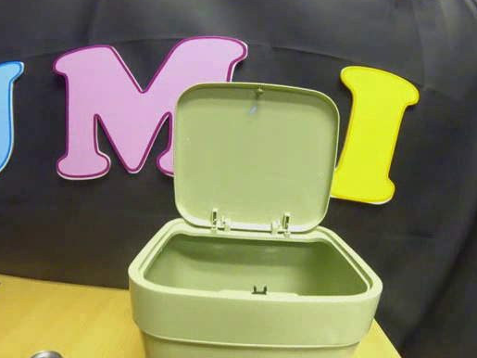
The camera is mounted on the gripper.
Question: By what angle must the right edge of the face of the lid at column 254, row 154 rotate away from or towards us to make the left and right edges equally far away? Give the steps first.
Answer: Normal (right, down, forward): [0.00, 0.16, -0.99]
Result: Turn it towards us by 3 deg

